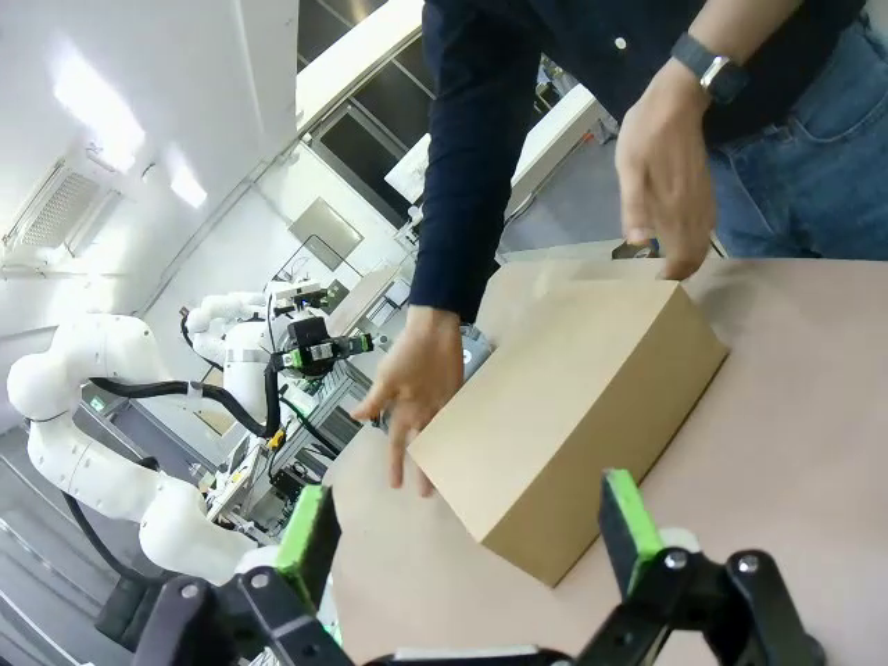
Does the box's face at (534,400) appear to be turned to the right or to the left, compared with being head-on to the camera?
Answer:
left
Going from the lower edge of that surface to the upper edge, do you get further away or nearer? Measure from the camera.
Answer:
further away
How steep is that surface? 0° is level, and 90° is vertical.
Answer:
1°
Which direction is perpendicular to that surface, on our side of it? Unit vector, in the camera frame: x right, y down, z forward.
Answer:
x=-0.70, y=-0.66, z=-0.27
